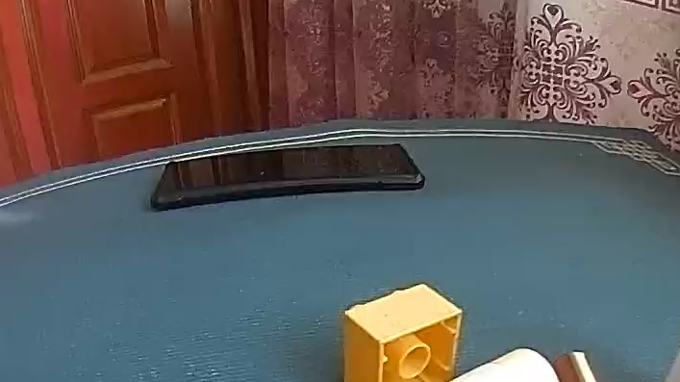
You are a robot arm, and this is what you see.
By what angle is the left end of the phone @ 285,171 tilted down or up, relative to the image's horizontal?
5° down
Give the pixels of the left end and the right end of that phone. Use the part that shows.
149,188 and 423,166
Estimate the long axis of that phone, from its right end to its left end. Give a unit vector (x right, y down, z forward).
(-0.99, 0.06, -0.11)
